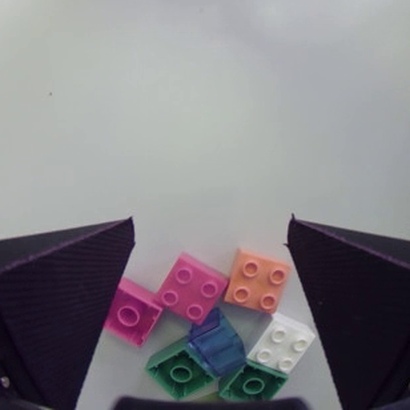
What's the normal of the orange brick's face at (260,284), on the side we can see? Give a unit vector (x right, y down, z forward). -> (-0.05, -0.04, -1.00)
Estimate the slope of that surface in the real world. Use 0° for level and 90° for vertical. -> 2 degrees
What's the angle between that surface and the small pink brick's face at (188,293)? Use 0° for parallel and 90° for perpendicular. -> 3 degrees
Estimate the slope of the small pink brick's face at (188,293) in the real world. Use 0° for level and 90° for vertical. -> 1 degree
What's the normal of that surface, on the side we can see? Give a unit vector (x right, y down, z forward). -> (-0.01, -0.01, -1.00)
